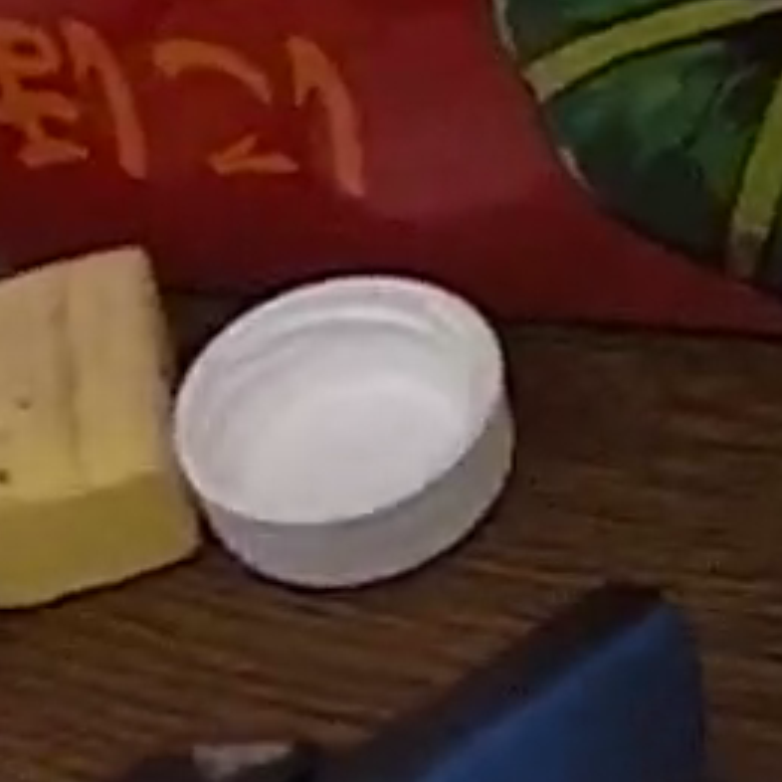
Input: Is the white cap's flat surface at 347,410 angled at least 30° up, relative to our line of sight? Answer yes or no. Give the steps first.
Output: Normal (right, down, forward): x=-0.23, y=-0.68, z=-0.70
Result: yes
